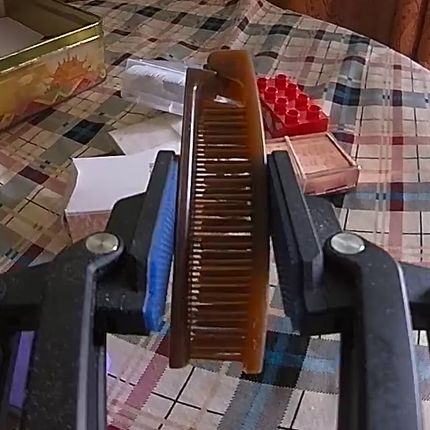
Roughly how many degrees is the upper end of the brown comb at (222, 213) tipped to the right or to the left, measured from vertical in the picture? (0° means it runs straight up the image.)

To the right by 1 degree.

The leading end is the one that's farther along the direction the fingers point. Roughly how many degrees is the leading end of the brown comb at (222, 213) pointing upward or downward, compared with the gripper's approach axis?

Upward by 29 degrees.

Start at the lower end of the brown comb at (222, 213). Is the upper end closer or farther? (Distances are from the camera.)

Farther.

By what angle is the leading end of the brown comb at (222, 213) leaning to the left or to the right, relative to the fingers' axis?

To the right by 1 degree.

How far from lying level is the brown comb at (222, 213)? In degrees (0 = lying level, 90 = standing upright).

20 degrees.

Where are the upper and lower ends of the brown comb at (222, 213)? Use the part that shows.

(225, 50) and (219, 373)

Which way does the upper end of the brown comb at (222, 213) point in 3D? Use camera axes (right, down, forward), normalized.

[0.03, -0.91, 0.42]

